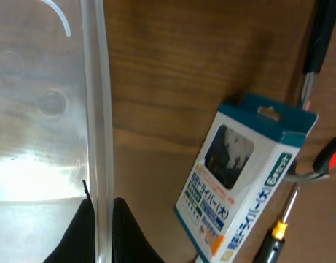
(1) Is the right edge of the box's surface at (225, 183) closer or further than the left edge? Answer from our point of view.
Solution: closer
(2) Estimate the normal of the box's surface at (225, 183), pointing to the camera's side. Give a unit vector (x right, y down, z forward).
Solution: (-0.87, -0.23, -0.44)
